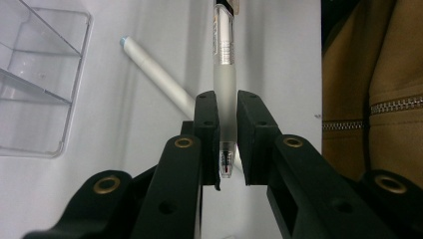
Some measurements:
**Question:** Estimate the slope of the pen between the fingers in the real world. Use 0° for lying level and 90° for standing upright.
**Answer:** 5°

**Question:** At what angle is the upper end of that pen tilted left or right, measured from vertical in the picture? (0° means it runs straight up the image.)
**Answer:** 4° left

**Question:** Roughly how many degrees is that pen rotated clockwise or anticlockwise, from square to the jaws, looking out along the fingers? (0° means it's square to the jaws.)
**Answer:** 3° anticlockwise

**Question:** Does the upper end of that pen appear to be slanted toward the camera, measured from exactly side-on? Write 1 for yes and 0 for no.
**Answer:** 0

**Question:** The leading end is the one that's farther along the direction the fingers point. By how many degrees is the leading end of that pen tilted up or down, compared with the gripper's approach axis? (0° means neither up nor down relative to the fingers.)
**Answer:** 66° up

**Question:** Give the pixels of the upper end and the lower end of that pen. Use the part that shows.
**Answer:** <219, 0> and <231, 177>

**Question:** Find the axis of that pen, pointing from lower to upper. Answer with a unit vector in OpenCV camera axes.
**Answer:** [-0.05, -0.99, 0.12]

